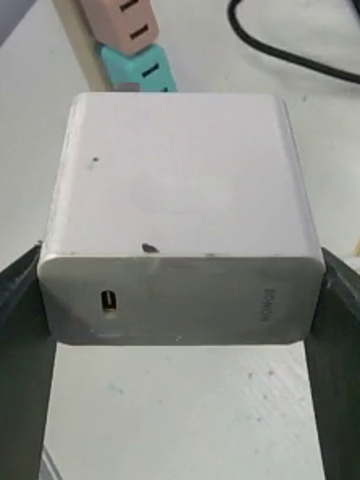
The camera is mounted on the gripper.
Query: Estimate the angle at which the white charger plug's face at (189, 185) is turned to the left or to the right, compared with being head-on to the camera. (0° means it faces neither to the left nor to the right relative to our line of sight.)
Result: 3° right
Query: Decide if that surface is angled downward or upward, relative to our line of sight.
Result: Up
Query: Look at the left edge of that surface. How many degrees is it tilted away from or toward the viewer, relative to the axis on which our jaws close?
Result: 2° toward
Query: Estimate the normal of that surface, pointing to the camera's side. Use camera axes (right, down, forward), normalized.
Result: (0.02, -0.66, -0.75)
